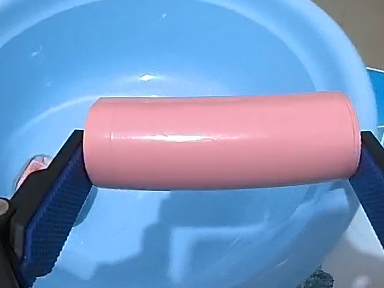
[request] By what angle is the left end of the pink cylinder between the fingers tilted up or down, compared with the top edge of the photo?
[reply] 2° down
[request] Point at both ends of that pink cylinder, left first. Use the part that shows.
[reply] x=83, y=145 and x=359, y=133
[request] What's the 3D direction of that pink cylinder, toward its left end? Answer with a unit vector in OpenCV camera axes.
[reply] x=-1.00, y=0.03, z=0.08
